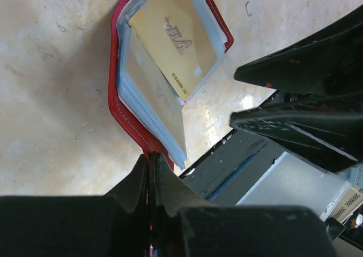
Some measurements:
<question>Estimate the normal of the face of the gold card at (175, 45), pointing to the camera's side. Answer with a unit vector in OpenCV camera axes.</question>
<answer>[0.65, 0.27, -0.71]</answer>
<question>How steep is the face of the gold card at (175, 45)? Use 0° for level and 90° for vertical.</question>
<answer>1°</answer>
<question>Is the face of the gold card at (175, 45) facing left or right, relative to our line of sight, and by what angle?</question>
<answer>right by 39°</answer>
